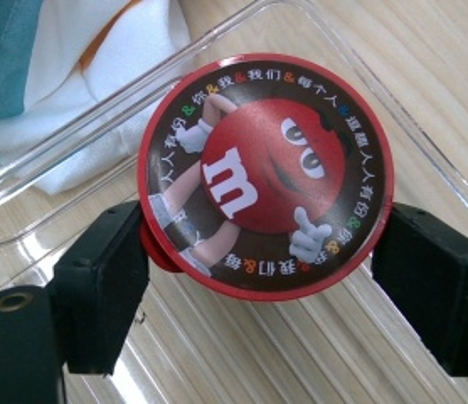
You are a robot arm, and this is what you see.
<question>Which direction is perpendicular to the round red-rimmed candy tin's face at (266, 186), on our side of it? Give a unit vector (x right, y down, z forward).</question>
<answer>x=-0.01, y=-0.13, z=-0.99</answer>
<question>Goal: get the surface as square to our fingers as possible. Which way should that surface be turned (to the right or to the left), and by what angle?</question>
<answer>turn it to the right by 2°</answer>
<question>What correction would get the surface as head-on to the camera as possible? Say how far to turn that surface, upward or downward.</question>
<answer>turn it downward by 10°</answer>
